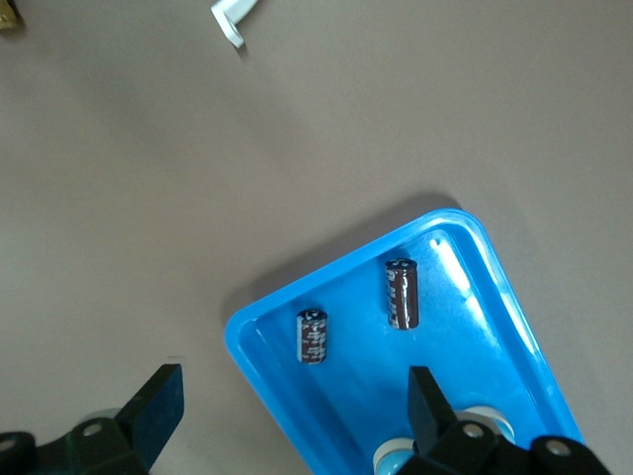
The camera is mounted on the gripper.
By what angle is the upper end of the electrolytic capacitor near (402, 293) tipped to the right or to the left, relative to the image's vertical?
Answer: 1° right
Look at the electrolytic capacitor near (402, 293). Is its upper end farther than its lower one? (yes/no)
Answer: no
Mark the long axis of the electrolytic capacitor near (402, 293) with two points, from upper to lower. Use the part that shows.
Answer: (403, 258) and (402, 329)
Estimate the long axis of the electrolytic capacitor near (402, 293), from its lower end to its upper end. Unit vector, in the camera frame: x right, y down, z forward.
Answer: [-0.05, -0.96, -0.26]
